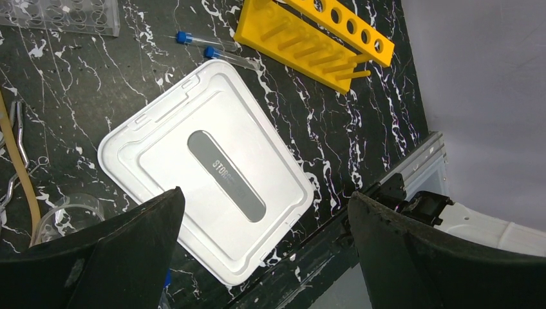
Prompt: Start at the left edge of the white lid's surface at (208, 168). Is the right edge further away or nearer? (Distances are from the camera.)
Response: further away

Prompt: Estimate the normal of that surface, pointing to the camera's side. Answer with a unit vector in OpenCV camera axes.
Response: (0.54, 0.08, -0.84)

